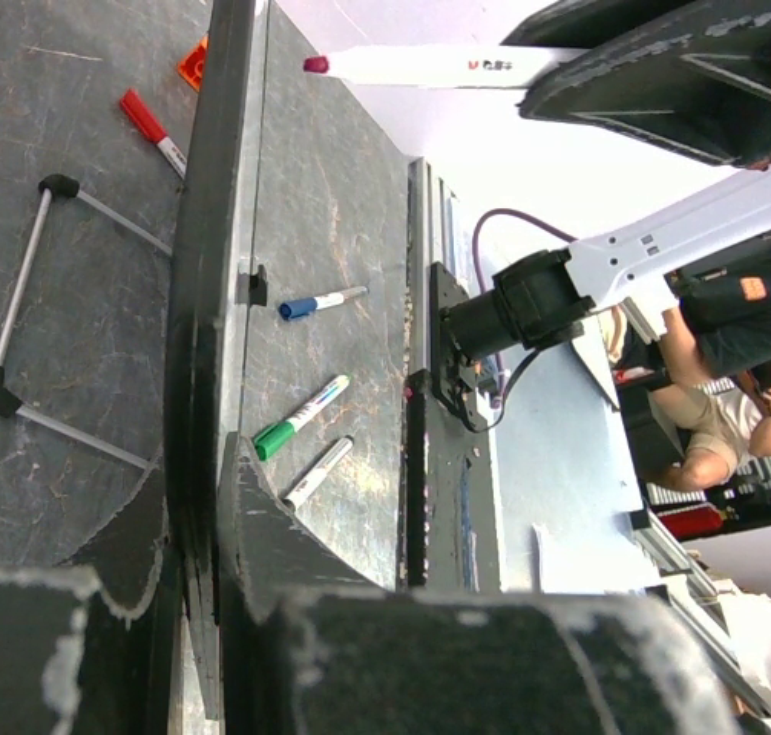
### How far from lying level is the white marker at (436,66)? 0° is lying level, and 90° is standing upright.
29°

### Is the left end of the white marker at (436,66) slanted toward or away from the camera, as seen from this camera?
toward

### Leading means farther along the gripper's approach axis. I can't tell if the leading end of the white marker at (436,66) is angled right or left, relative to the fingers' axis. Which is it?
right

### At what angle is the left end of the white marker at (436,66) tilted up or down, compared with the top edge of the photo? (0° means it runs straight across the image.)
0°

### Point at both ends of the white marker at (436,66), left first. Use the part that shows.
(304,65) and (581,67)

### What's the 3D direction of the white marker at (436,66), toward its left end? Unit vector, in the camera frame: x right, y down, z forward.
[-0.82, 0.15, -0.55]

